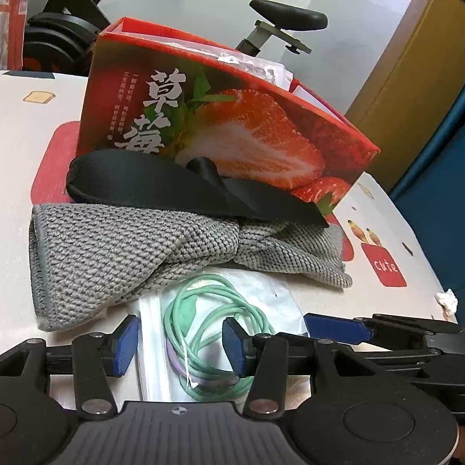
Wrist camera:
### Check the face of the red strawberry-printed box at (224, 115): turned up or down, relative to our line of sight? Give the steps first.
Normal (right, down, forward): x=0.21, y=0.73, z=-0.65
Result: down

